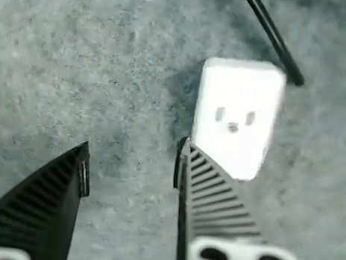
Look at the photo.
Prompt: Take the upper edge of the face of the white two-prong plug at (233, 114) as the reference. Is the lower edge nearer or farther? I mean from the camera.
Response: Farther

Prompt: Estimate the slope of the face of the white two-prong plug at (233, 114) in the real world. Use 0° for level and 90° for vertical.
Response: 3 degrees

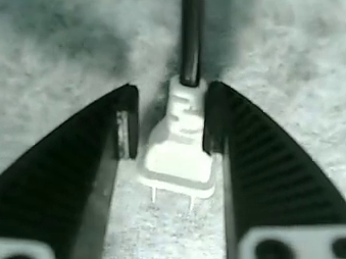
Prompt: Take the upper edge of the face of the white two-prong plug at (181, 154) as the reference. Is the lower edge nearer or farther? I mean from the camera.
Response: Farther

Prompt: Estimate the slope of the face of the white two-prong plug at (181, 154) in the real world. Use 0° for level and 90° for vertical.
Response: 5 degrees

